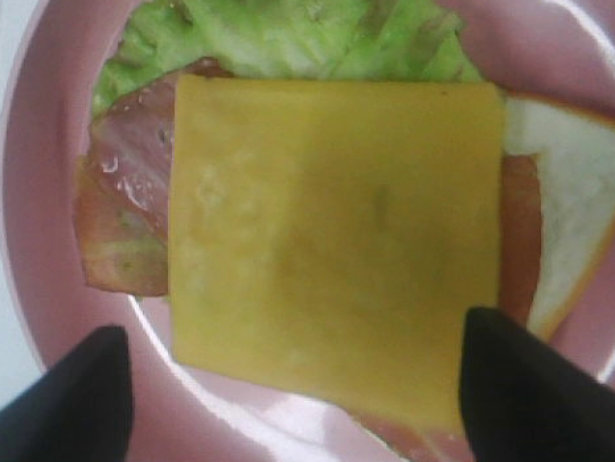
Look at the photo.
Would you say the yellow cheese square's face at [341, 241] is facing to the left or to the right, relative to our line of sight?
to the left
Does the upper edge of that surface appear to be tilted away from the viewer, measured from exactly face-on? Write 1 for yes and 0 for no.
0
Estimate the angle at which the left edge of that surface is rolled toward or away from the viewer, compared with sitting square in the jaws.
away from the viewer by 24 degrees
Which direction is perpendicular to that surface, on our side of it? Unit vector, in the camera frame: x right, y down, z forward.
[-0.34, 0.13, -0.93]
